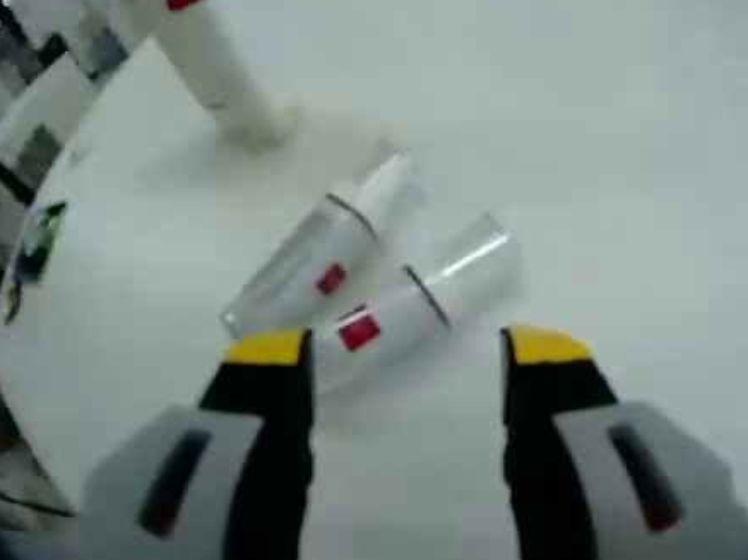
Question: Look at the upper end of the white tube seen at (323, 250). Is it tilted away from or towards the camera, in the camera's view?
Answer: away

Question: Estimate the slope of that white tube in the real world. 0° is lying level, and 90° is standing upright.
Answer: 7°

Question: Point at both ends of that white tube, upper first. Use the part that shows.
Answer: (410, 160) and (237, 340)

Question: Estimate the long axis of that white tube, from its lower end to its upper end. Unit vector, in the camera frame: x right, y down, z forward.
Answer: (0.64, -0.74, 0.20)

